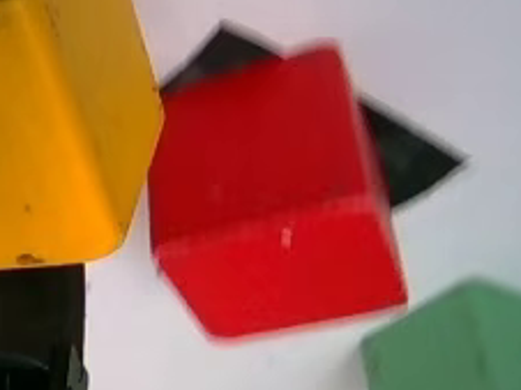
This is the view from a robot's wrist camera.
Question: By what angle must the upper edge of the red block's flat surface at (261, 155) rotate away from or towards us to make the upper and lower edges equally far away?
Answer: Turn it 41 degrees towards us

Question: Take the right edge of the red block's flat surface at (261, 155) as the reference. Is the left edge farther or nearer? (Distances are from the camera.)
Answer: Farther

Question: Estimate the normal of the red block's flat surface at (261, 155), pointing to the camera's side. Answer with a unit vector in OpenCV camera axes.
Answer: (-0.27, -0.61, -0.75)

